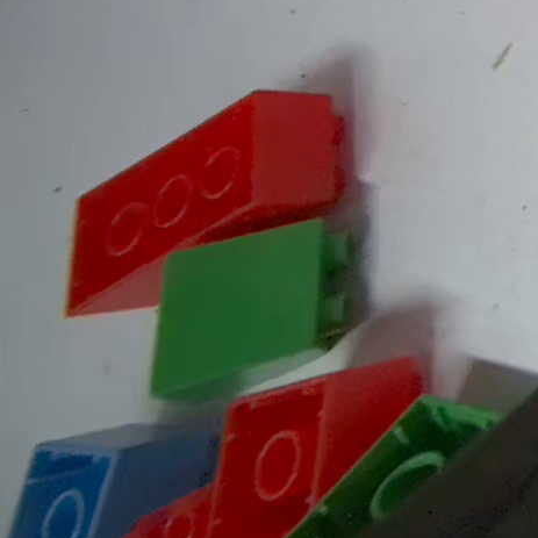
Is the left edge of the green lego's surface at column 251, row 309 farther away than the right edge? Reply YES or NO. YES
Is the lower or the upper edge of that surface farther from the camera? The upper edge
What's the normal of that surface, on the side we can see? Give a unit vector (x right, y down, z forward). [-0.26, -0.17, -0.95]
